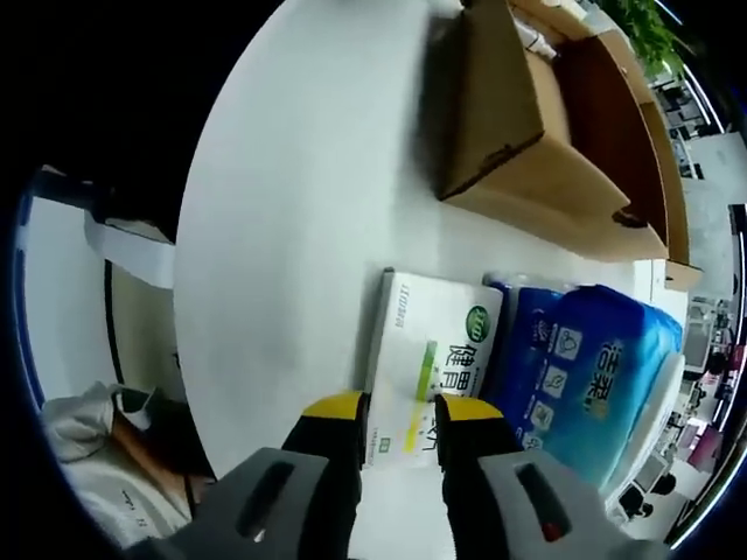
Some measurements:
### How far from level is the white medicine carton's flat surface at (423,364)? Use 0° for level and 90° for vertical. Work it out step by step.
Normal (right, down, forward): [0.15, 0.00, -0.99]
Up: [0.12, 0.03, -0.99]
Result: 3°.

